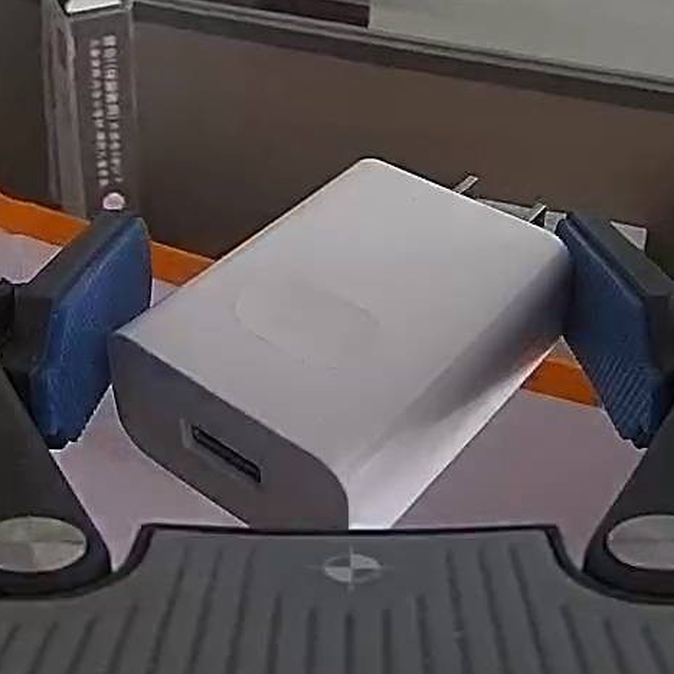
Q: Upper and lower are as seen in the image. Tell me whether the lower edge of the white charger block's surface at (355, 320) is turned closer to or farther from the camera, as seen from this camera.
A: Closer
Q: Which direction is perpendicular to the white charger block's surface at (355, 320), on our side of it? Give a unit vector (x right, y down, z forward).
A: (0.05, -0.68, -0.73)
